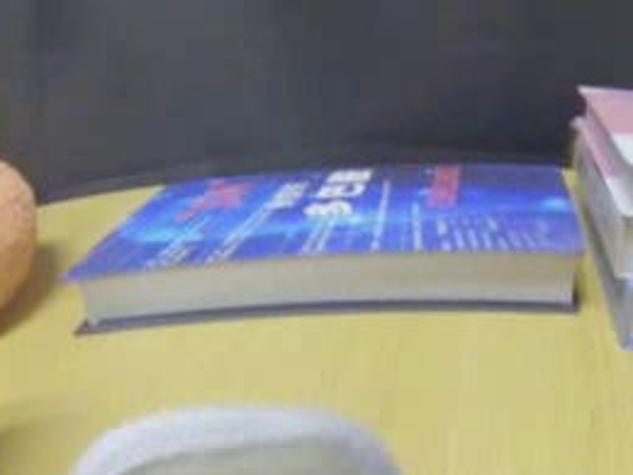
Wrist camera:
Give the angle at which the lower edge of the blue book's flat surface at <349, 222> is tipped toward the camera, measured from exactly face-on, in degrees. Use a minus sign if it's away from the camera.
69
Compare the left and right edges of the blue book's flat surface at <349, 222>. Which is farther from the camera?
The left edge.
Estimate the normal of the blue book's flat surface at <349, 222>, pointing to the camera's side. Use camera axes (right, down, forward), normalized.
x=-0.10, y=-0.92, z=-0.37
